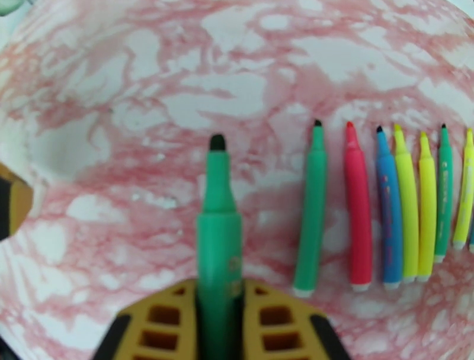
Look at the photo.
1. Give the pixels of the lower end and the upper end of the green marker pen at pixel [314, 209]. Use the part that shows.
[302, 297] and [317, 120]
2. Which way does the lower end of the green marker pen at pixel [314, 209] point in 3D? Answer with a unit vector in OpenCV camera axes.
x=-0.12, y=0.97, z=-0.20
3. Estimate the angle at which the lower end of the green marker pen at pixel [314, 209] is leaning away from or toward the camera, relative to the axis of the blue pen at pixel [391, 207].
2° toward
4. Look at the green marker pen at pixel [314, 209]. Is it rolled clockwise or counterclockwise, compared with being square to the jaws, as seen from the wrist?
clockwise
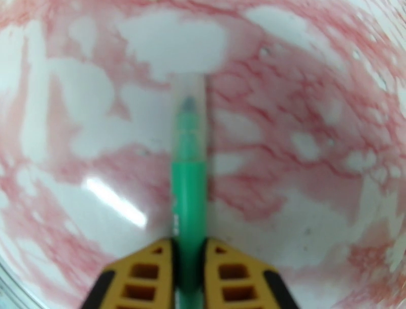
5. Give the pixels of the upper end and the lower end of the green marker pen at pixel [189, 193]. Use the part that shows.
[190, 73] and [189, 308]
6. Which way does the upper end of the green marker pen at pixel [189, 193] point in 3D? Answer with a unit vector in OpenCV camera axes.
x=0.00, y=-0.99, z=0.12
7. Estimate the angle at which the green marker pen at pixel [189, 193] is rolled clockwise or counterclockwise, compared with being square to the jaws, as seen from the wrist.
1° clockwise
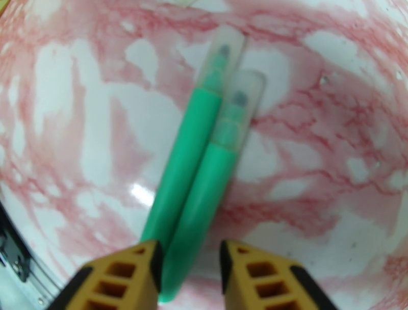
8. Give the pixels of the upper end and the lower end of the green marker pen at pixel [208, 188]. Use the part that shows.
[249, 69] and [161, 301]
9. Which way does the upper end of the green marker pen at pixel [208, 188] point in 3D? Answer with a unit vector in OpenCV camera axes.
x=0.34, y=-0.94, z=0.00
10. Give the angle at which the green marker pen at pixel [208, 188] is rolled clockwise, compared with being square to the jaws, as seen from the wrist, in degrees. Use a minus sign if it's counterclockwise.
23
